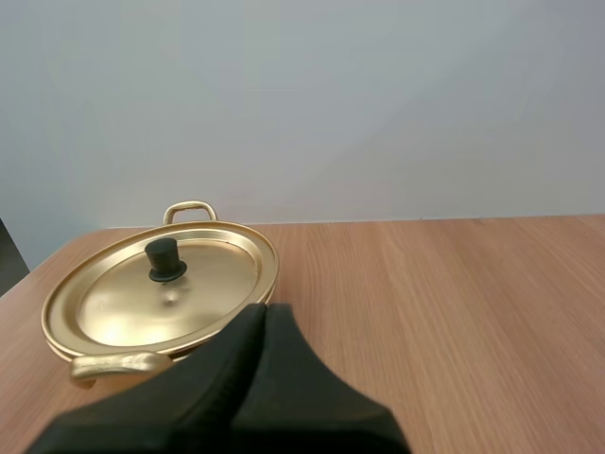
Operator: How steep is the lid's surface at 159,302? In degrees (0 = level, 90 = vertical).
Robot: 1°.
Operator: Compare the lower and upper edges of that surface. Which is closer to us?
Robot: The lower edge.
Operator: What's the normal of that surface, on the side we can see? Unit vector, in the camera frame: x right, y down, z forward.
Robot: (-0.05, -0.88, -0.47)
